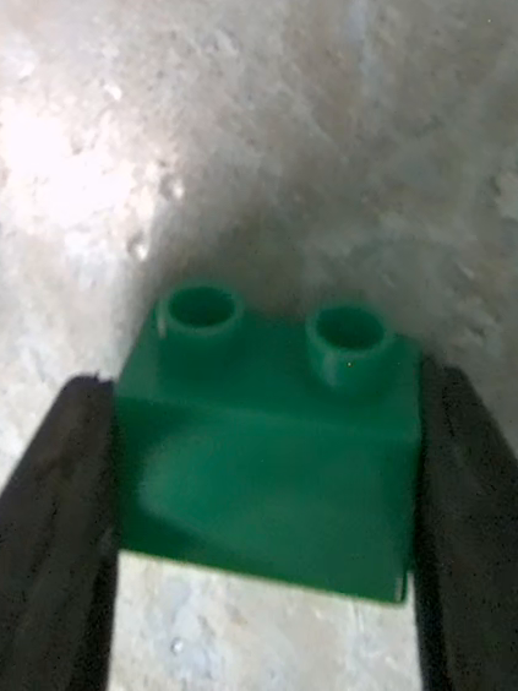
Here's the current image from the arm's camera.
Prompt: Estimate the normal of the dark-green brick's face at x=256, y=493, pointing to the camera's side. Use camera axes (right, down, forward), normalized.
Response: [-0.15, 0.55, -0.82]

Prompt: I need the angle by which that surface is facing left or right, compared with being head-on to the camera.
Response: 12 degrees left

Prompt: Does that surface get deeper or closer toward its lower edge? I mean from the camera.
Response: deeper

